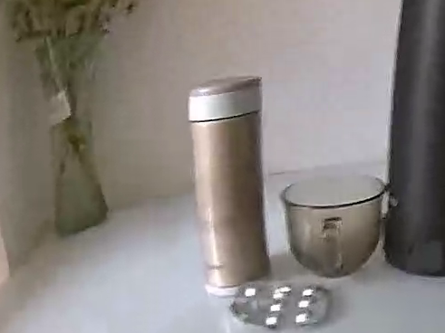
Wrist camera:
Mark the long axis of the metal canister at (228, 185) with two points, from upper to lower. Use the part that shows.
(225, 78) and (240, 292)

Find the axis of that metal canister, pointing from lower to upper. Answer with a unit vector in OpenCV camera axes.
[-0.12, -0.97, -0.22]

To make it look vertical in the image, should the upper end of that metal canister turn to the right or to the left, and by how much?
turn it to the right by 4°

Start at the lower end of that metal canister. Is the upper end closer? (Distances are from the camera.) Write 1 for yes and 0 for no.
1

